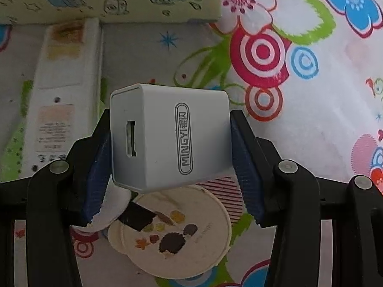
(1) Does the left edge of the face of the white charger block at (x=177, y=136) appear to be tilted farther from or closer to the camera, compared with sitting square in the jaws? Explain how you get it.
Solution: Normal (right, down, forward): [0.58, -0.07, -0.81]
Line between the fingertips: [1.00, -0.01, 0.07]
Result: closer to the camera
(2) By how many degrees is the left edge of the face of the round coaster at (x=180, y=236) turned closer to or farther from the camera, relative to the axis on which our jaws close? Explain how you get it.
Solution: Normal (right, down, forward): [0.06, -0.05, -1.00]
Line between the fingertips: [1.00, -0.01, 0.07]
Result: 0°
